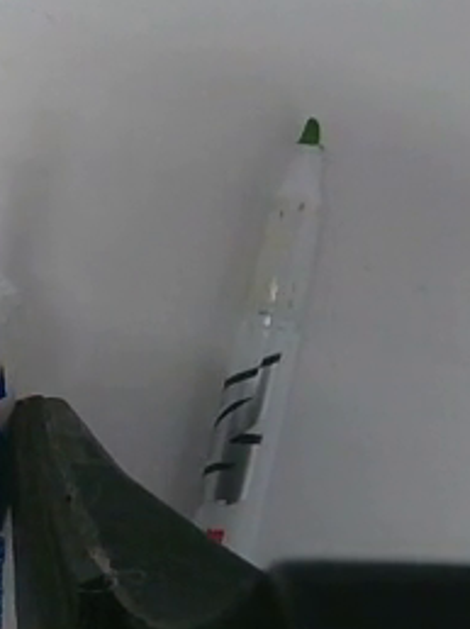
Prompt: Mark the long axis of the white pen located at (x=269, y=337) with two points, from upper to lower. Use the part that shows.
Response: (x=317, y=120) and (x=220, y=552)

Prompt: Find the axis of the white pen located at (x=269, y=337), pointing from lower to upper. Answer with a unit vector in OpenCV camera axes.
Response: x=0.21, y=-0.98, z=-0.03

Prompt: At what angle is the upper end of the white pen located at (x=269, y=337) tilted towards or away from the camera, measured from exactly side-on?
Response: 3° towards the camera

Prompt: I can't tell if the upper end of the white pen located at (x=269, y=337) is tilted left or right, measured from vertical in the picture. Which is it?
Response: right

